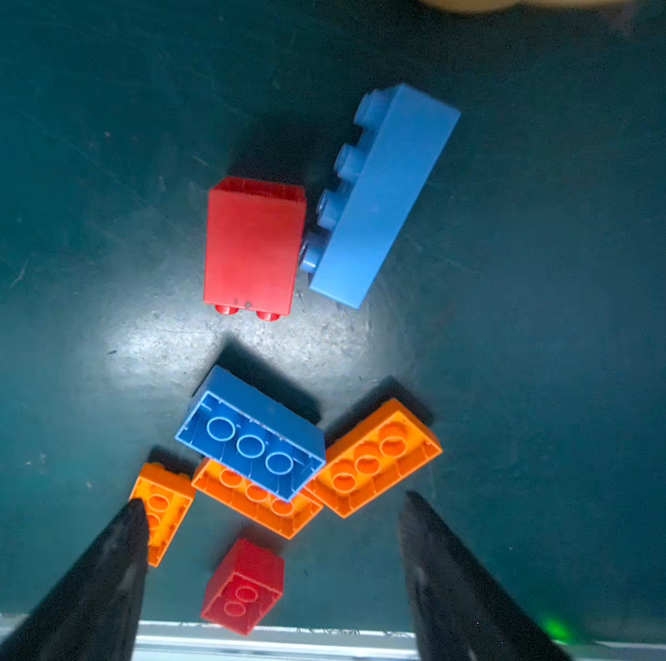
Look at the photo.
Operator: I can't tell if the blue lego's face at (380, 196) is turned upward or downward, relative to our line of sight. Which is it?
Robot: Down
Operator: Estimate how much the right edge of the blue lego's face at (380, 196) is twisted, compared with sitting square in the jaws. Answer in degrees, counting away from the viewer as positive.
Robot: -7
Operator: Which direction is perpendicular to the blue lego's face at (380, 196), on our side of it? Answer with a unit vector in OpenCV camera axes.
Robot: (0.04, 0.47, -0.88)
